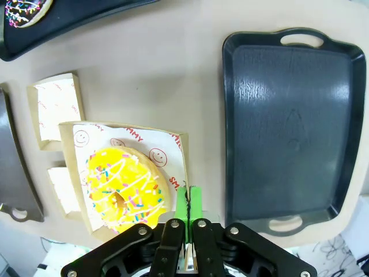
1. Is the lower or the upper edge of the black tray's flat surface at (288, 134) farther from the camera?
The lower edge.
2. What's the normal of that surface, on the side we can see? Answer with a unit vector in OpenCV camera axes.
x=-0.07, y=0.33, z=-0.94
